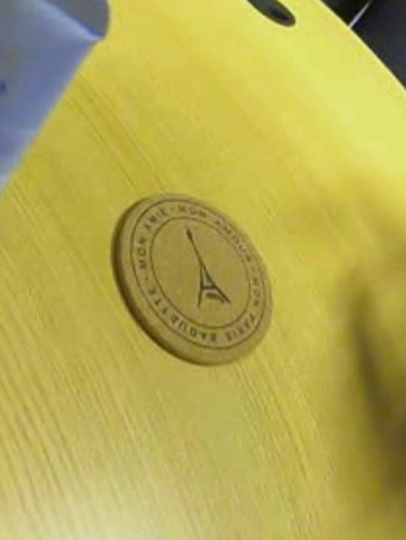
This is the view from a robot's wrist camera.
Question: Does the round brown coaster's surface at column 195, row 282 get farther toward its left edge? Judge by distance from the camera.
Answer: No

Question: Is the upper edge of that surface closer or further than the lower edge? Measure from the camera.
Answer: Further

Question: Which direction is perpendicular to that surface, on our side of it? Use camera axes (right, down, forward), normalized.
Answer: x=0.62, y=-0.41, z=-0.67

